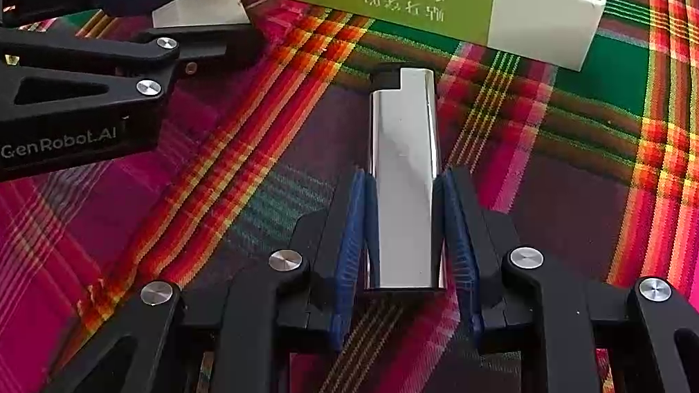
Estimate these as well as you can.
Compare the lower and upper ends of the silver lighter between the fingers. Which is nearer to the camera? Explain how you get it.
Ends: upper (402, 64); lower (403, 291)
Axis, lower to upper (right, down, forward): x=0.05, y=-0.94, z=0.33
Result: the lower end
